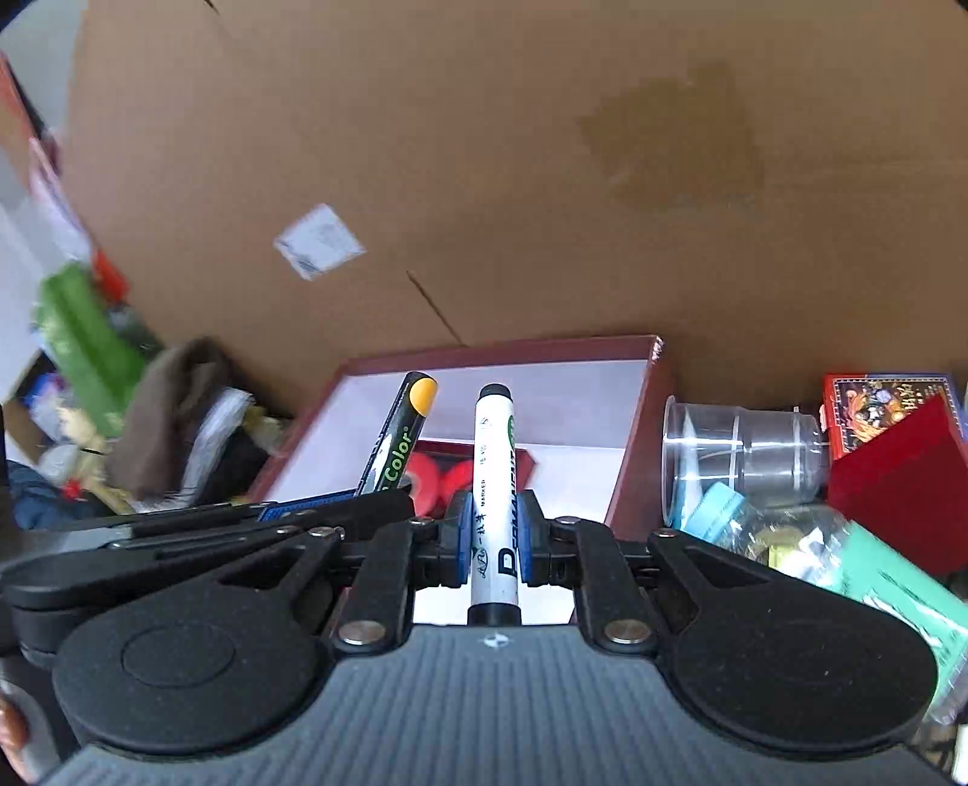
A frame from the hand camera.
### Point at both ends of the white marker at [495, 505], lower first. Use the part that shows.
[495, 625] and [495, 384]

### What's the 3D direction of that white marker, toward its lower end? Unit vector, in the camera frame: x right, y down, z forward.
x=-0.02, y=0.63, z=-0.78

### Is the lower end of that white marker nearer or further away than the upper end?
Nearer

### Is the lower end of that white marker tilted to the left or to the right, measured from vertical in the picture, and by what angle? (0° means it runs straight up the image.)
0°

